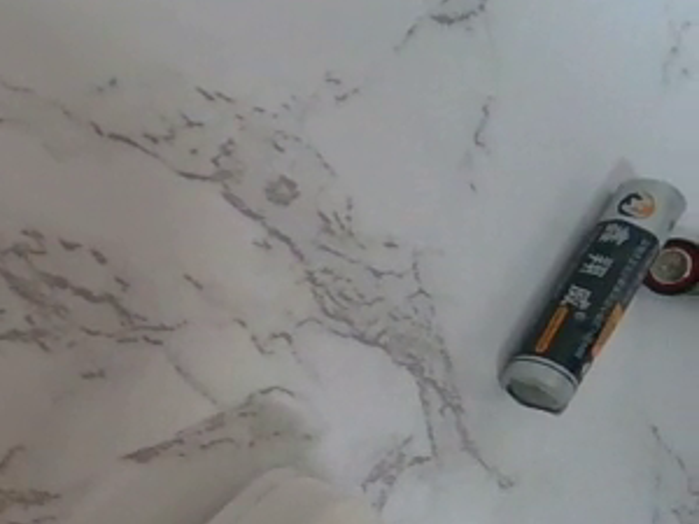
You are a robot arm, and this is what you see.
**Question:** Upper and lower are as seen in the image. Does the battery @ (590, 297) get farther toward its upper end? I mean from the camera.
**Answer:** yep

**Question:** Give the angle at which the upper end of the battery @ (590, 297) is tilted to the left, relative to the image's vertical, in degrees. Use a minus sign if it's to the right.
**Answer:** -33

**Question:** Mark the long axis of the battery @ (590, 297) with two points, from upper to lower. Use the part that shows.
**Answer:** (663, 183) and (522, 403)

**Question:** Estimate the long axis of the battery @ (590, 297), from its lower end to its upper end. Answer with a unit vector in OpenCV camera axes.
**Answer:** [0.49, -0.74, 0.46]

